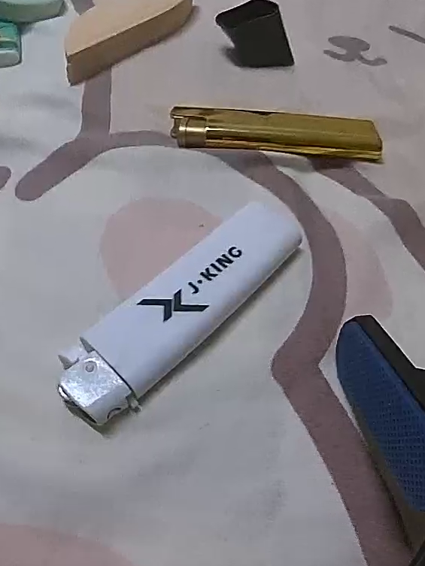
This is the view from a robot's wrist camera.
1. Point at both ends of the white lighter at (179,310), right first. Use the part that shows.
(284,209) and (69,406)
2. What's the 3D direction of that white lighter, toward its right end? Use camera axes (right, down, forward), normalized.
[0.65, -0.62, 0.44]
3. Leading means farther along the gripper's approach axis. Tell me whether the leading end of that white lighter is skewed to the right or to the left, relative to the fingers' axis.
To the right
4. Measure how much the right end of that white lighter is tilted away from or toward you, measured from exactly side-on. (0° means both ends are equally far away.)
Away from me by 23°
